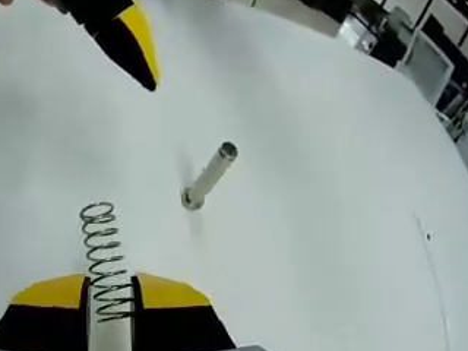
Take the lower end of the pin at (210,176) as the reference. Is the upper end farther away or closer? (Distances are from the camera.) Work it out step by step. Ends: upper (234,144); lower (185,207)
Axis, lower to upper (right, down, forward): (0.48, -0.55, -0.68)
Result: Closer.
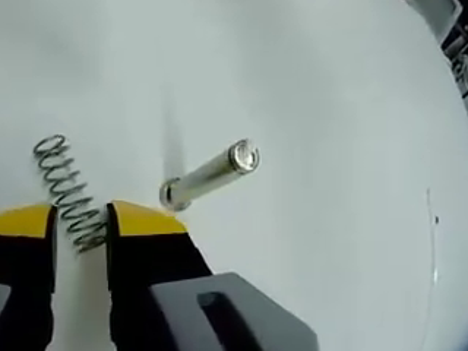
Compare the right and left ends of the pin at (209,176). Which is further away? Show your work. Ends: right (257,148); left (160,202)
Axis, left to right (right, down, forward): (0.56, -0.27, -0.78)
Result: Left.
